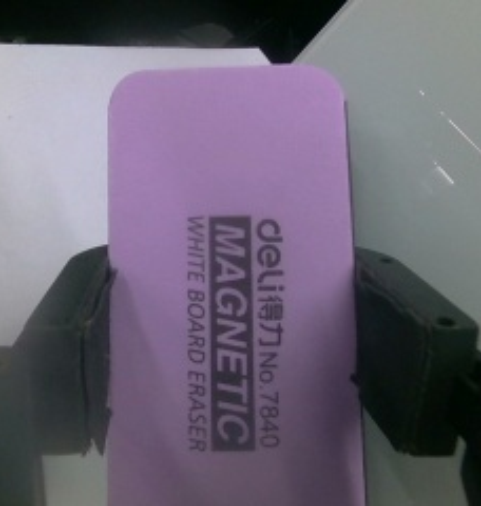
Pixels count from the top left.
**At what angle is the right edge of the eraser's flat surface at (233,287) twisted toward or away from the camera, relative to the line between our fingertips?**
3° toward

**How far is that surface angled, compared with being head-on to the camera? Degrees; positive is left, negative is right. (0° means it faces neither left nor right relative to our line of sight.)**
-3

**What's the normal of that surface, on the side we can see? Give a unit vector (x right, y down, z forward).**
[0.07, -0.03, -1.00]

